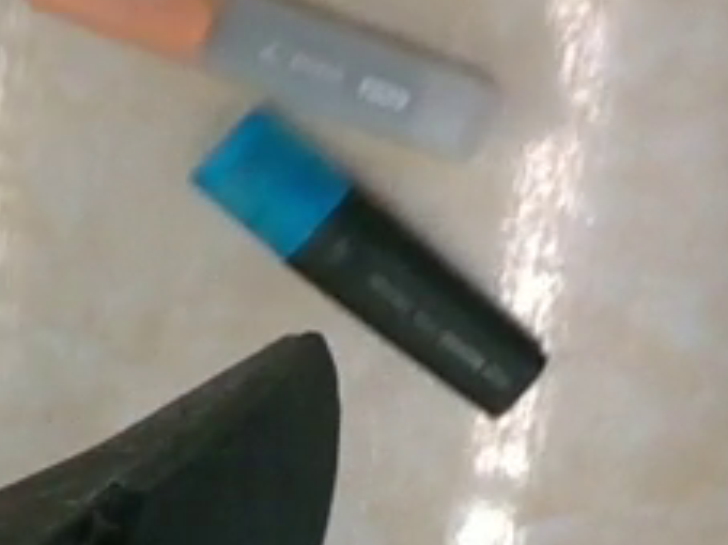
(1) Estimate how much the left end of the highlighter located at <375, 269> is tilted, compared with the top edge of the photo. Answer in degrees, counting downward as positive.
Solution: -39
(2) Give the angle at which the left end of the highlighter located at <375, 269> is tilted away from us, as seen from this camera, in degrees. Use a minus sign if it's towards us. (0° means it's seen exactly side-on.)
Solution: -10
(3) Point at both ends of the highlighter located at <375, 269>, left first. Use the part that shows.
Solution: <220, 142> and <525, 392>
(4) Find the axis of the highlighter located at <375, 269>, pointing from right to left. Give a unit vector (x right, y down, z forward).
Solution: (-0.76, -0.63, -0.17)
